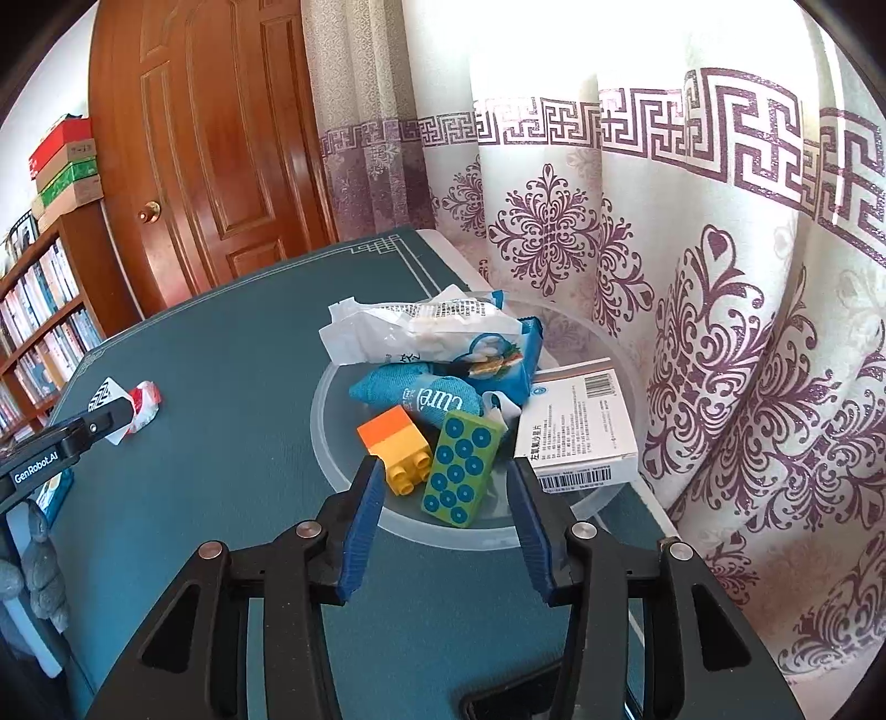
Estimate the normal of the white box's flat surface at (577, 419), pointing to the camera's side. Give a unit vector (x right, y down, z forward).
x=-0.33, y=-0.87, z=-0.35

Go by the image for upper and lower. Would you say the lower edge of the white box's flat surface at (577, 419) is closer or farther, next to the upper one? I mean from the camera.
closer

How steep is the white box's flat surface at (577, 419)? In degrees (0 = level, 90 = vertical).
23 degrees

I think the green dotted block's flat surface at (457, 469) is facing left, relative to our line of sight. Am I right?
yes

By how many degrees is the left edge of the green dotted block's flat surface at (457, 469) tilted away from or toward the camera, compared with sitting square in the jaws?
away by 25 degrees

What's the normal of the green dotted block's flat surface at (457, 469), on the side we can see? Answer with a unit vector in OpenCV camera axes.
x=-0.43, y=-0.05, z=-0.90

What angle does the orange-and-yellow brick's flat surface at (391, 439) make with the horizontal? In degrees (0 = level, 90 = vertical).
6 degrees

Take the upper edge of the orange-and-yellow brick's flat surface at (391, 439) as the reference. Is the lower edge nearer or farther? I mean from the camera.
nearer

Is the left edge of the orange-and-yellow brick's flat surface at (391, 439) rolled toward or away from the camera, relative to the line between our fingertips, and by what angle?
away by 10 degrees

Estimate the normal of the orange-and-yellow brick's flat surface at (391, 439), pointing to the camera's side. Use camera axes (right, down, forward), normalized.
x=-0.18, y=-0.73, z=-0.66

